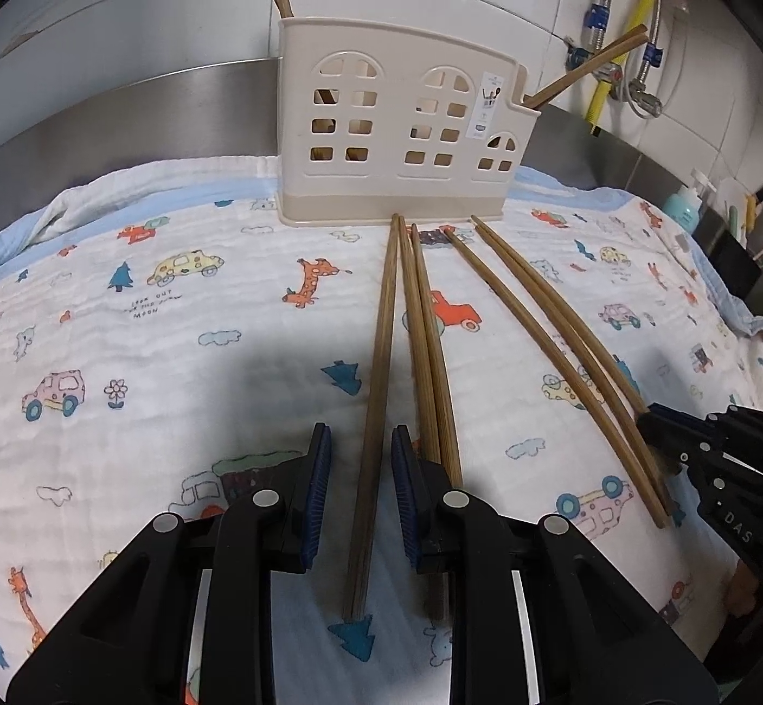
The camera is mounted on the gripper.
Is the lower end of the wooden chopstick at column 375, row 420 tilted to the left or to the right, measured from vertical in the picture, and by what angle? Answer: to the left by 6°
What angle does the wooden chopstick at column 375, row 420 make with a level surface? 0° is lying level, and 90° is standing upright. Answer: 1°
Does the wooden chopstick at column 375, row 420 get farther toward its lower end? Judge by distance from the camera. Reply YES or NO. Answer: NO
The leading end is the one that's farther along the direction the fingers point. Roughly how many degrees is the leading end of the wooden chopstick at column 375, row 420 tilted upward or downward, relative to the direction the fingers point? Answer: upward by 37°
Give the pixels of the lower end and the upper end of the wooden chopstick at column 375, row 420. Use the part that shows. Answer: column 351, row 622 and column 394, row 214
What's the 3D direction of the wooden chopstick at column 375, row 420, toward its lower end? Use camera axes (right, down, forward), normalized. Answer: [-0.08, 0.79, -0.60]
